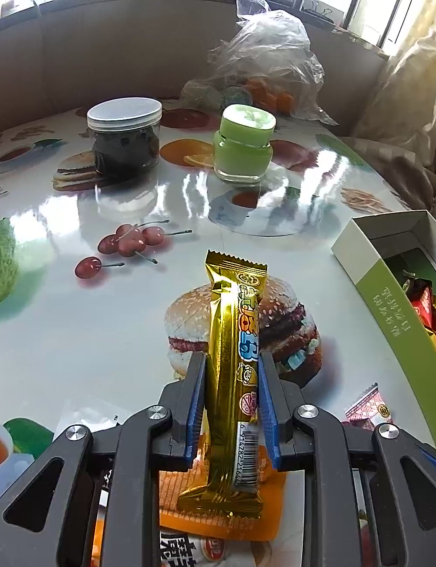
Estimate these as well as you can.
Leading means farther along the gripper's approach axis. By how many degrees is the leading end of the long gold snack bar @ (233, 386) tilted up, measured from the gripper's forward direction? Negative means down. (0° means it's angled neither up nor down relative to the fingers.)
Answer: 42
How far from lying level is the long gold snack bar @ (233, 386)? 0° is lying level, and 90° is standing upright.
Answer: 0°
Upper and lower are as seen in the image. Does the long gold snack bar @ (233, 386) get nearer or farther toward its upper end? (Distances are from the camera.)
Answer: farther
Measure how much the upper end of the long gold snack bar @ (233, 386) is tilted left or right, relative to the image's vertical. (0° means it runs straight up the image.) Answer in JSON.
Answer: {"direction": "right", "degrees": 2}
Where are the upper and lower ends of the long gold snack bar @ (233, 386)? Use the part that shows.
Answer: (238, 252) and (227, 517)
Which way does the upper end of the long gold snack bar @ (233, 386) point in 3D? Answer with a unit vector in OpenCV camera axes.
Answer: x=0.07, y=-0.82, z=0.57
